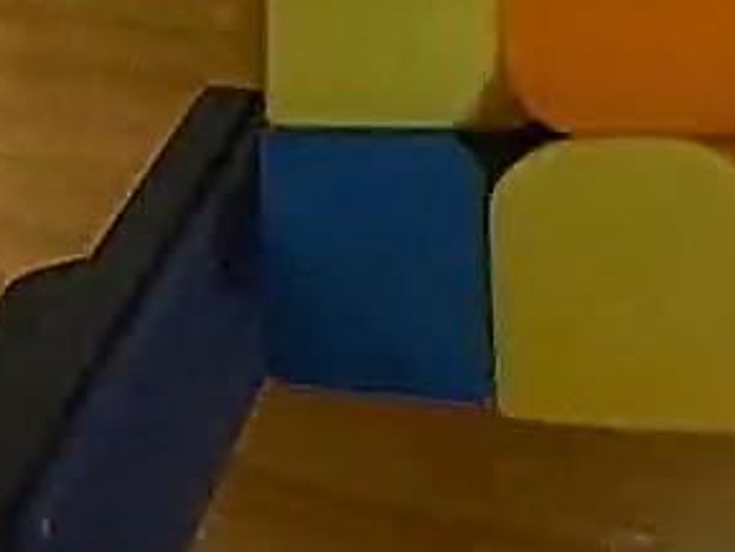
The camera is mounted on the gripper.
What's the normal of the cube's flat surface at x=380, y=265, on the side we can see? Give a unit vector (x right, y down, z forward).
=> x=-0.59, y=0.09, z=-0.80
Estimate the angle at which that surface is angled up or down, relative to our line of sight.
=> 6 degrees down
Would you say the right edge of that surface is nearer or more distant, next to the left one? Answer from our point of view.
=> nearer
